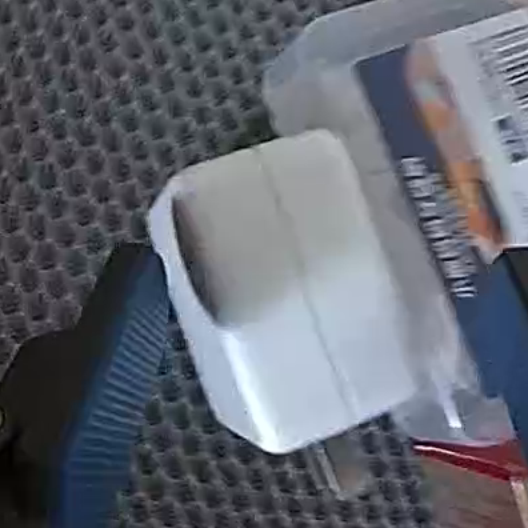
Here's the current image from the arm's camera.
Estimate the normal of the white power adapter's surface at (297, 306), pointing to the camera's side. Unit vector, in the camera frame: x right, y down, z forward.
[0.20, 0.10, -0.97]
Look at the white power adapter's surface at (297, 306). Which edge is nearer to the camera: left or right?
left
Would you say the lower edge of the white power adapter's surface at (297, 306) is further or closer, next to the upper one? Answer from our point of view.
further
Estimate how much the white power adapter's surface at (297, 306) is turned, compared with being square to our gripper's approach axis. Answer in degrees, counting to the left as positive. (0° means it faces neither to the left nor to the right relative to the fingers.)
-16
